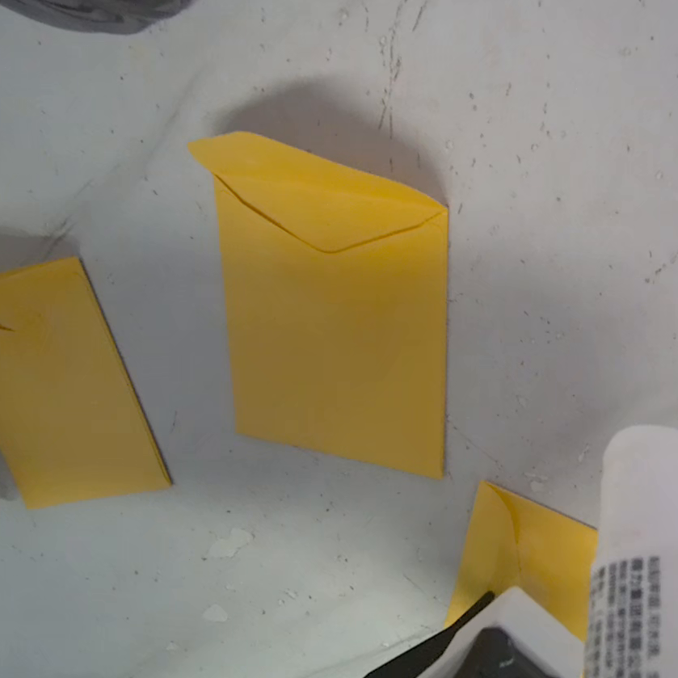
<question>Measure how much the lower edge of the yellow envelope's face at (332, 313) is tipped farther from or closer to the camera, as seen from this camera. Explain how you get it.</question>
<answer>Normal (right, down, forward): x=-0.64, y=0.16, z=-0.75
Result: Farther by 10°</answer>
